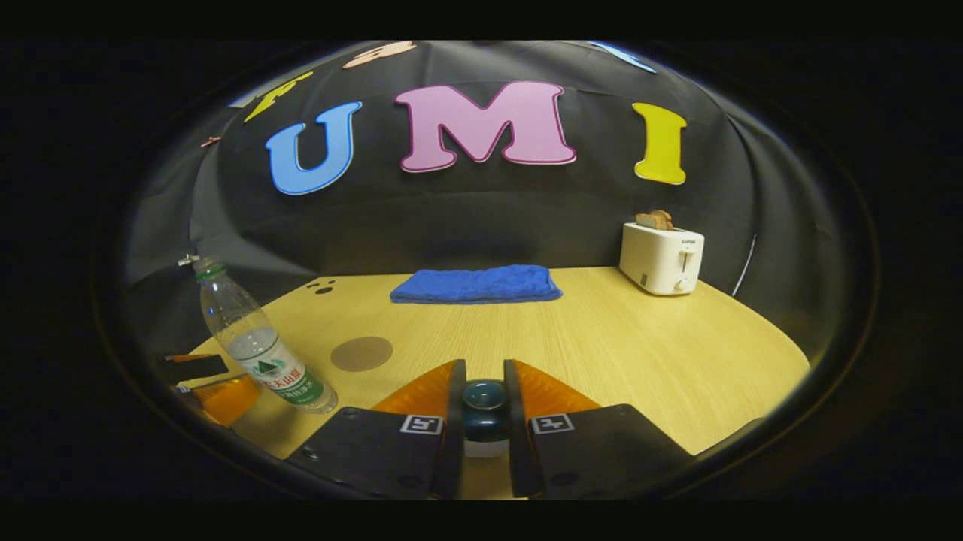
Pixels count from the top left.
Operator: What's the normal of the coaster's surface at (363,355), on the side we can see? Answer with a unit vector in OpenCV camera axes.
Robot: [-0.06, -0.94, -0.34]
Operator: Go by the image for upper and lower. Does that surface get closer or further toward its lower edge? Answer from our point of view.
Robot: closer
